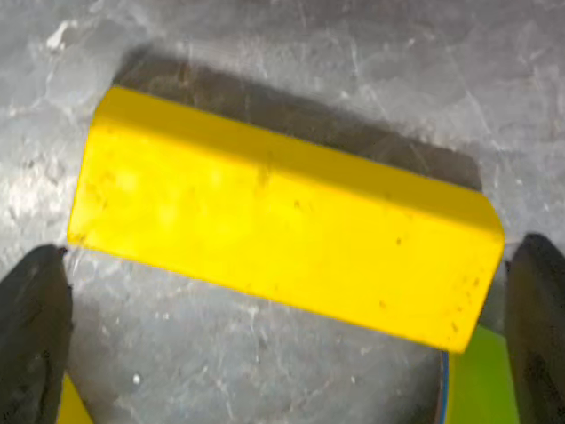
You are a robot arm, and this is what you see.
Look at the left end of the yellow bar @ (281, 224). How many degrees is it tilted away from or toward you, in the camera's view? toward by 10 degrees
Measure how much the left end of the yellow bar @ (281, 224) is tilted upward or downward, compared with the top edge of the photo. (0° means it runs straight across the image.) up by 17 degrees
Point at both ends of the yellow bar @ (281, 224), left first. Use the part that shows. (78, 162) and (500, 290)
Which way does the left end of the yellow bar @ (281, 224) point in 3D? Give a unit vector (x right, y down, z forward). x=-0.96, y=-0.25, z=-0.15
